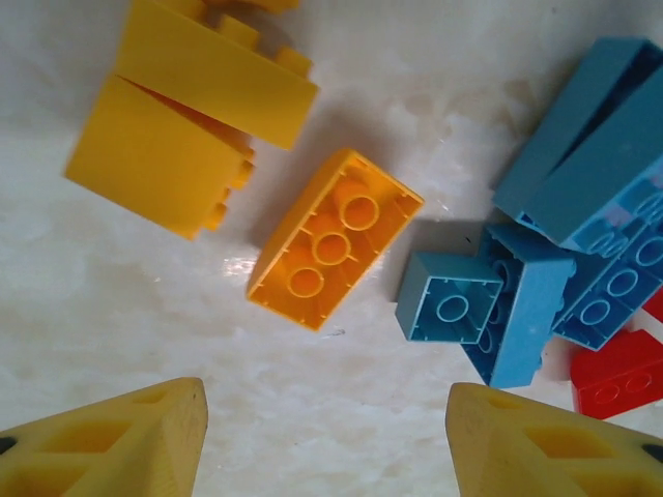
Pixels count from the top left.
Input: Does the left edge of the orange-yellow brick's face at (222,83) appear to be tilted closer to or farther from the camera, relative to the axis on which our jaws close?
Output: Closer to the camera.
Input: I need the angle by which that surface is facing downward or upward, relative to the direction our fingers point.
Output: 5 degrees downward.
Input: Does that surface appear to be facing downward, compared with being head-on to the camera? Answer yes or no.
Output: Yes.
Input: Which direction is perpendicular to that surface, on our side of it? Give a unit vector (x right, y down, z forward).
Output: x=0.15, y=0.50, z=-0.85
